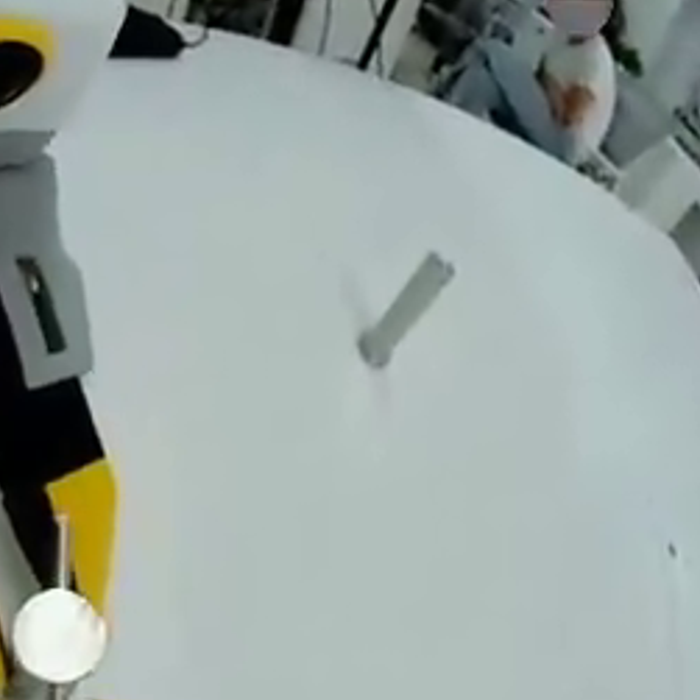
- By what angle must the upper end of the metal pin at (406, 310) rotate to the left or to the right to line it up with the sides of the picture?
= Turn it left by 39 deg
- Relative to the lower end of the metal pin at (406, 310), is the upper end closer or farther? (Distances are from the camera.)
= Closer
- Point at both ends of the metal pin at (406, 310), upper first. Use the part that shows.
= (446, 259) and (365, 360)
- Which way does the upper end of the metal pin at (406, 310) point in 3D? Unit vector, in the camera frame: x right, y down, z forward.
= (0.50, -0.59, -0.63)
